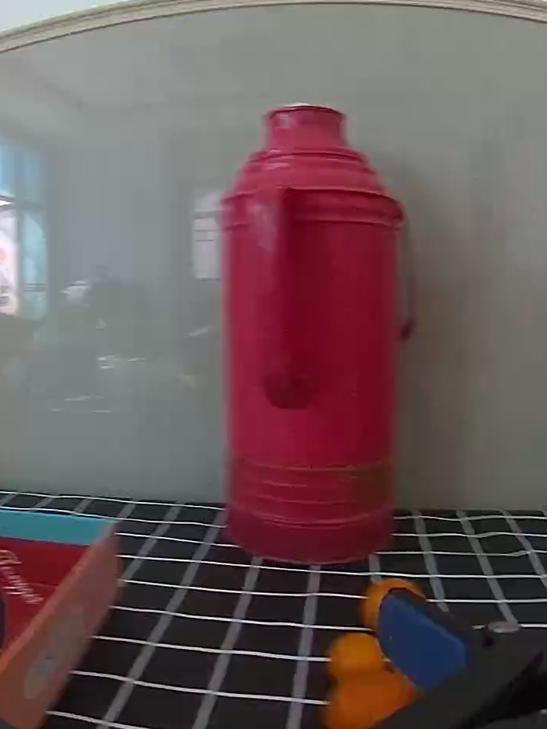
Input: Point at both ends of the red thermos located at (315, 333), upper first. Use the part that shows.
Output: (306, 105) and (310, 563)
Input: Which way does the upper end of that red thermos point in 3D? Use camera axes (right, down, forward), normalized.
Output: (-0.01, -0.99, -0.13)
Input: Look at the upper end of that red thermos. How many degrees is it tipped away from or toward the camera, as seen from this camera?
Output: 5 degrees toward
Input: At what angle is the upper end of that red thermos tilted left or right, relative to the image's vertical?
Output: 1 degree left
